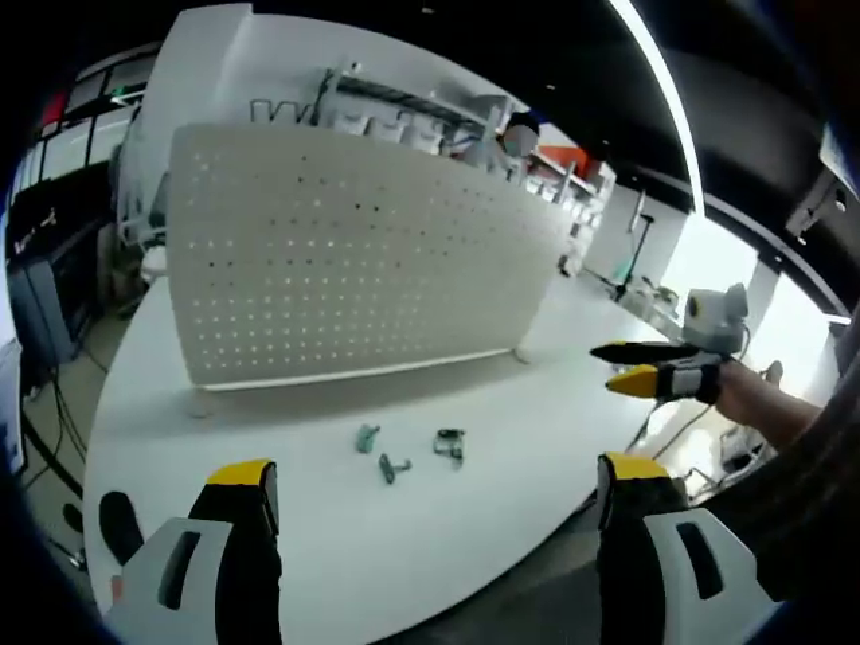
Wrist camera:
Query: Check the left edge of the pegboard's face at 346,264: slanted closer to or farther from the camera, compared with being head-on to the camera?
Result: closer to the camera
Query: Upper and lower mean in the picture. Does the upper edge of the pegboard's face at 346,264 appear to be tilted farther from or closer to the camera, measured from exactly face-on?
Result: closer to the camera
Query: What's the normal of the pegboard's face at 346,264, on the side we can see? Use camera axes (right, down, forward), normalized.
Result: x=0.49, y=0.53, z=-0.69
